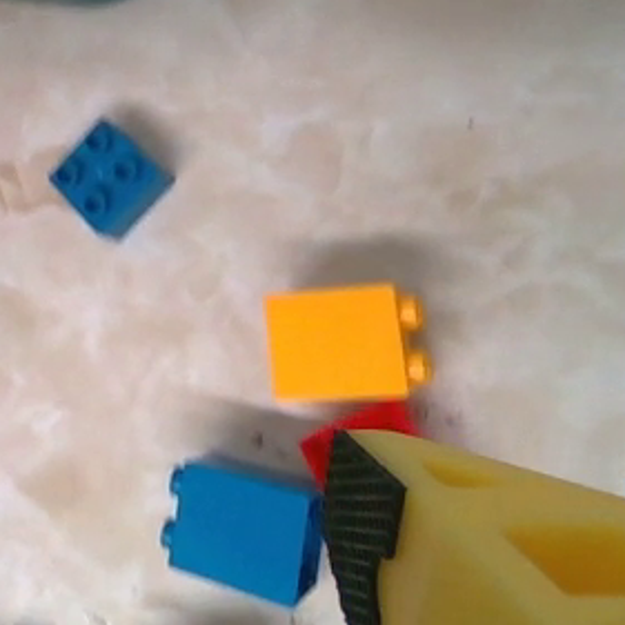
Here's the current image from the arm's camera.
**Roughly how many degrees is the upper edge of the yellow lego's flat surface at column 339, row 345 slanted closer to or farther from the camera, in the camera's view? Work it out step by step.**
Normal (right, down, forward): [-0.20, -0.06, -0.98]
Result: 2 degrees farther from the camera.

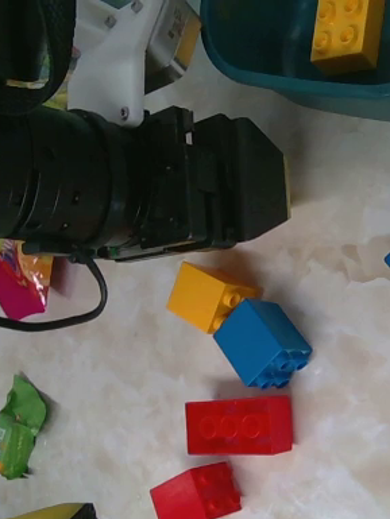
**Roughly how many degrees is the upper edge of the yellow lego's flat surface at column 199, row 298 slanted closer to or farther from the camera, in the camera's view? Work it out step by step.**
Normal (right, down, forward): [-0.68, -0.15, -0.72]
Result: 7 degrees farther from the camera.

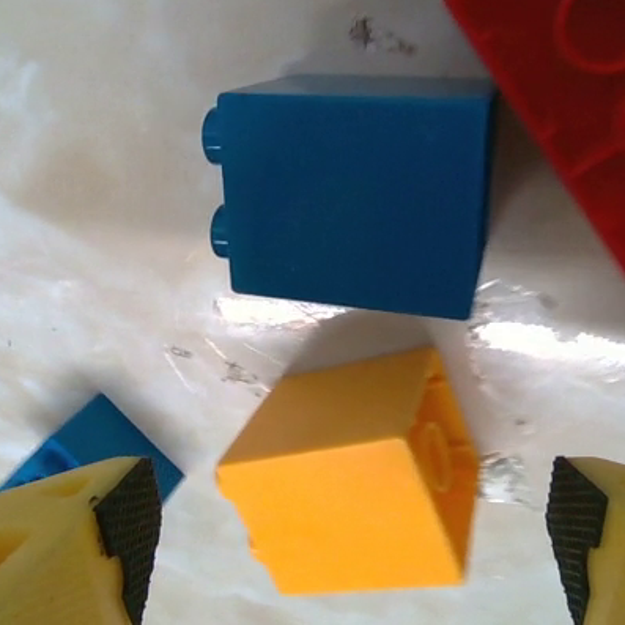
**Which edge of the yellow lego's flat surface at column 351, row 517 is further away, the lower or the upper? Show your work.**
Normal (right, down, forward): [-0.33, 0.41, -0.85]
Result: The lower edge.

